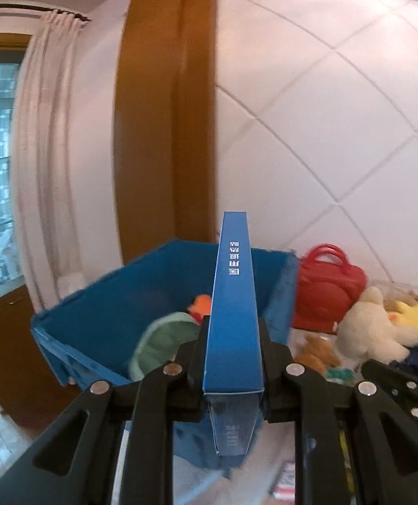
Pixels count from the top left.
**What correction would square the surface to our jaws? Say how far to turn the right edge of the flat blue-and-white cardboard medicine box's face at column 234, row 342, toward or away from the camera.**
0 degrees

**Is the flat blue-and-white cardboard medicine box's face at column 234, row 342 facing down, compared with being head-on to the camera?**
Nope

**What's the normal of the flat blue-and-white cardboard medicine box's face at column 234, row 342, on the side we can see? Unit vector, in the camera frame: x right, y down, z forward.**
x=-0.03, y=-0.87, z=-0.49

